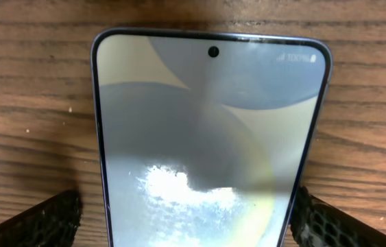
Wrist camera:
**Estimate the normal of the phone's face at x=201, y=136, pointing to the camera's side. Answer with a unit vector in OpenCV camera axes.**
(0.04, 0.36, -0.93)

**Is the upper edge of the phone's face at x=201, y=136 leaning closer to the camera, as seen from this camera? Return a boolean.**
true

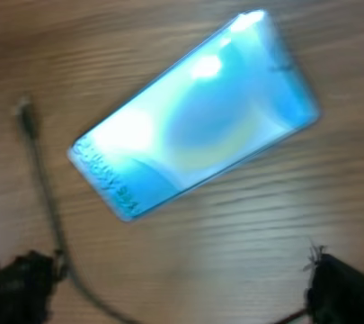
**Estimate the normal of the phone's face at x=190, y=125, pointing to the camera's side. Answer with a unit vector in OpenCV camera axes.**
(-0.19, 0.35, -0.92)

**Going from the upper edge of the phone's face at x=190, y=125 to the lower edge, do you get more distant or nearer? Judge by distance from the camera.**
more distant

